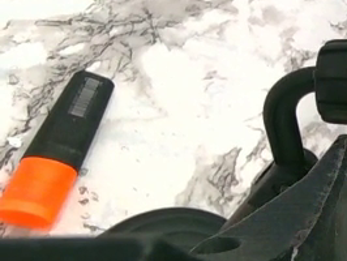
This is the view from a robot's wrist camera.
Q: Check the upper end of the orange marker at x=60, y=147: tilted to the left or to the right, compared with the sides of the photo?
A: right
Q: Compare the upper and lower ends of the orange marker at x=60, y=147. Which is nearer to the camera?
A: lower
